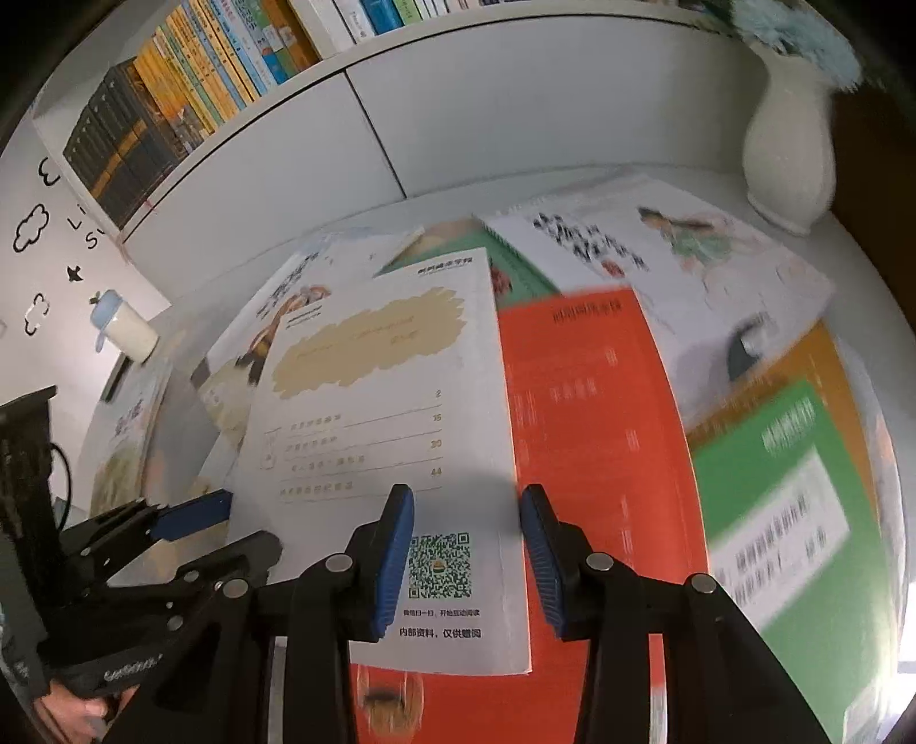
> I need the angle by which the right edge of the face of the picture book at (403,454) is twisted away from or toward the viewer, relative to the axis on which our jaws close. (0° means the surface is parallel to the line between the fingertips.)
toward by 18 deg
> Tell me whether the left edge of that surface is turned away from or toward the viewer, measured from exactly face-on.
away
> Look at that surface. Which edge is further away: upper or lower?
upper
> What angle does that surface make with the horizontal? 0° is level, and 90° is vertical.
3 deg
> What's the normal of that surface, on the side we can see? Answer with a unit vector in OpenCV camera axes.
[-0.32, -0.55, -0.77]
